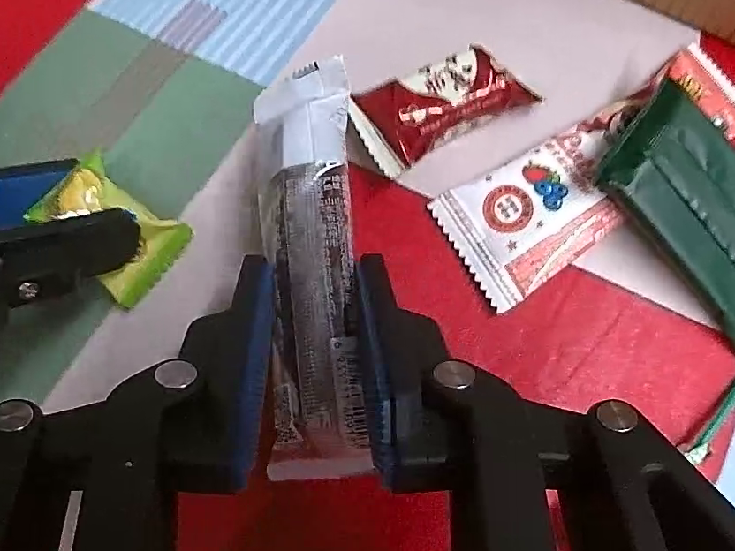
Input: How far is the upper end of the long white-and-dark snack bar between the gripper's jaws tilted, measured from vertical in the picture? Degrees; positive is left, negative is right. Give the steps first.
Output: Ends: upper [303, 60]; lower [325, 479]
Result: 3
